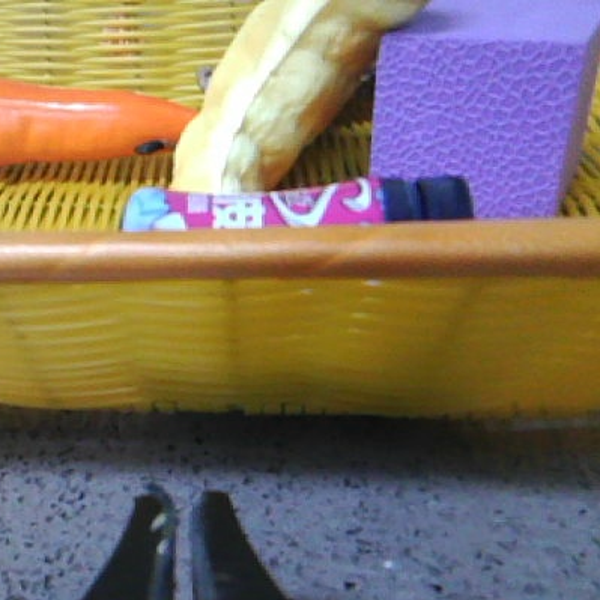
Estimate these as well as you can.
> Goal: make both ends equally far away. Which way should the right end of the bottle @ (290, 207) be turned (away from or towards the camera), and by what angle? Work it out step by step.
Ends: right (473, 197); left (121, 216)
Axis, left to right (right, down, forward): x=1.00, y=-0.03, z=0.03
Result: Turn it 1 degree towards the camera.
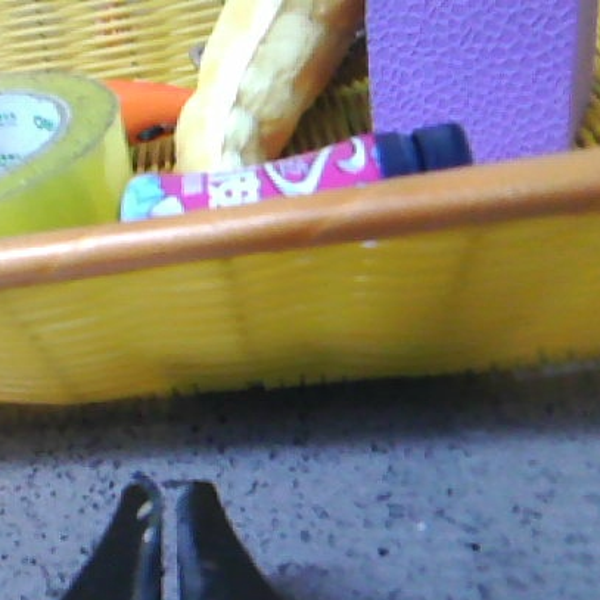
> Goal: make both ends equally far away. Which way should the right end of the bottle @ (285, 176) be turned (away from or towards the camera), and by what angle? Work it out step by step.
Ends: right (470, 141); left (119, 207)
Axis, left to right (right, down, forward): x=0.99, y=-0.14, z=-0.01
Result: 0 degrees.
